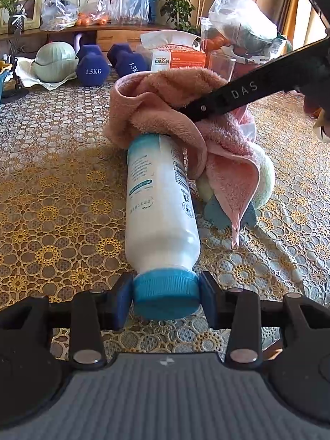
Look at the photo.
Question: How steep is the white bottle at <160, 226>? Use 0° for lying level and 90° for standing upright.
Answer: 0 degrees

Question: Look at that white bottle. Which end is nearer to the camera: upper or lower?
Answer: the lower end

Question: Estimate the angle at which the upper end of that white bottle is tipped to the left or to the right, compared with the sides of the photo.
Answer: 5 degrees to the left

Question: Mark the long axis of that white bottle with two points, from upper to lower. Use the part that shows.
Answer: <151, 133> and <169, 319>

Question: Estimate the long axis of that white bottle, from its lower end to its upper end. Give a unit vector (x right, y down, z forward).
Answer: (-0.08, -0.73, 0.68)

